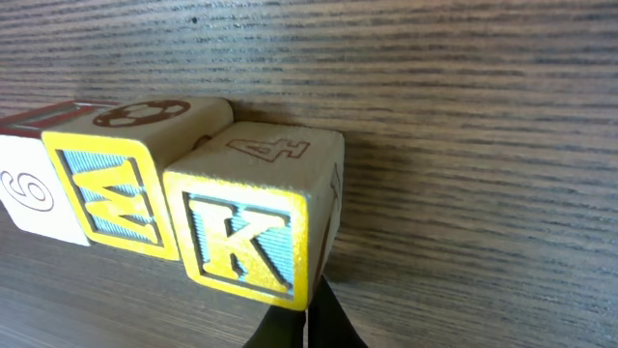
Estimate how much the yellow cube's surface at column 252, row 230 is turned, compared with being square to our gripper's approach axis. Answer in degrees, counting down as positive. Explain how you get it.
Normal (right, down, forward): (-0.25, 0.44, -0.86)
Fingers: (0.00, -0.42, 0.91)
Result: 3
